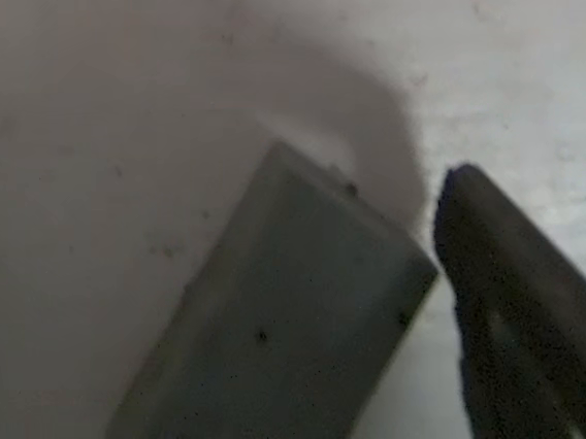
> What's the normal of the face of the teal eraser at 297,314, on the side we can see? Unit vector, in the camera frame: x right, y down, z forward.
(0.22, 0.41, -0.88)
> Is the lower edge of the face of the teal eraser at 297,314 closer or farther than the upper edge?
Farther
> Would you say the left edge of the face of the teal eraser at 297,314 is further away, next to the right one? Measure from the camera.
No
